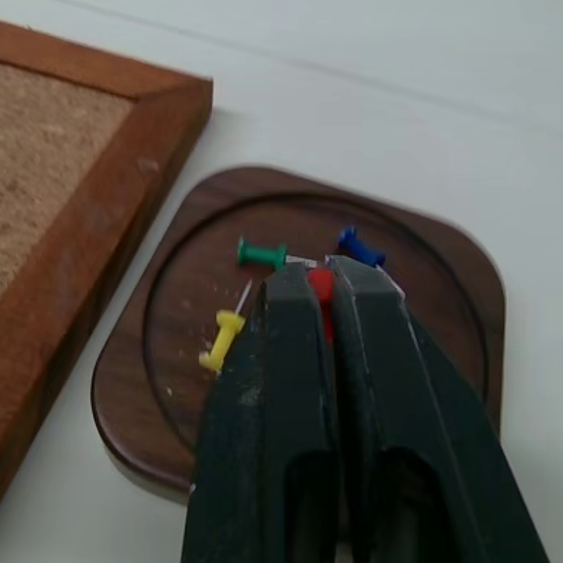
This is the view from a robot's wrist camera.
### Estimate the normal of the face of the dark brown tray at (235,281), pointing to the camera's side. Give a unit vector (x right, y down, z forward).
[0.13, -0.52, -0.84]

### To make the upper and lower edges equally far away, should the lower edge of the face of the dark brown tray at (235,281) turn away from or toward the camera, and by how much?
Turn it 31 deg away from the camera

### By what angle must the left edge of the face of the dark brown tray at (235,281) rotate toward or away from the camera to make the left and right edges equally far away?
Turn it 5 deg away from the camera

